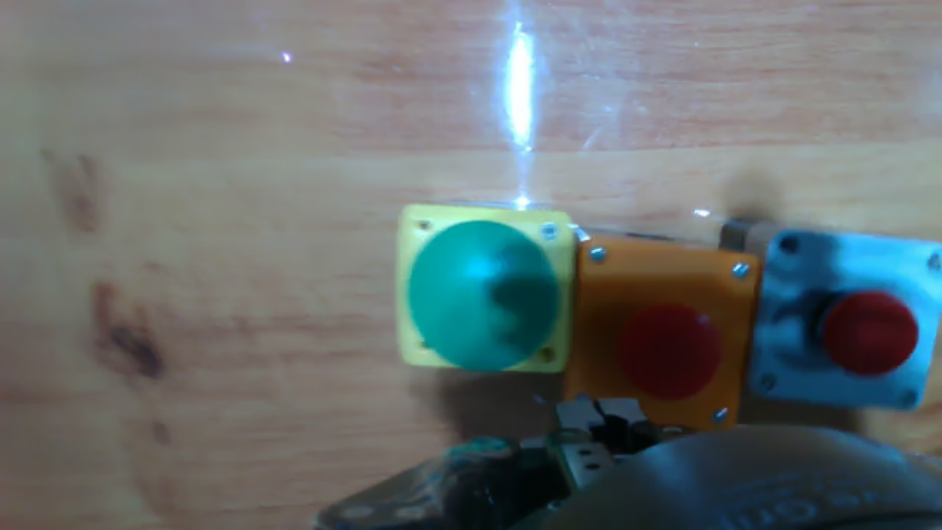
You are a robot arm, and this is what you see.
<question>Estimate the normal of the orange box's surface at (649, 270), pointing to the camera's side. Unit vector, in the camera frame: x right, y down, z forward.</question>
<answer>[-0.11, 0.12, -0.99]</answer>
